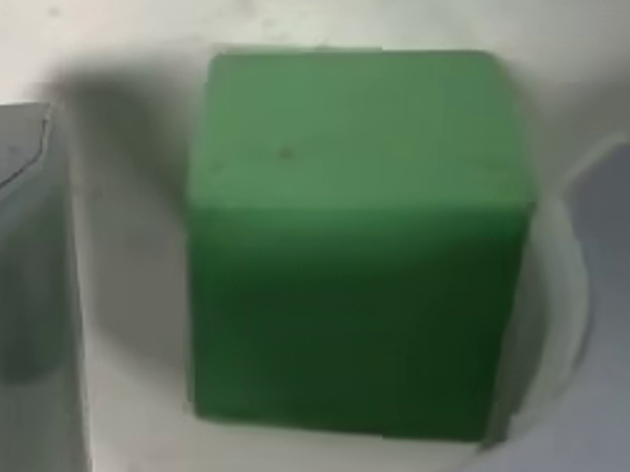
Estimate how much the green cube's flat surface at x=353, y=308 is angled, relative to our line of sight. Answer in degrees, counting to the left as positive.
-1
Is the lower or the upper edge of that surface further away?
lower
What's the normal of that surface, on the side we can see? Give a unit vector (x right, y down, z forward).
[-0.01, 0.52, -0.85]
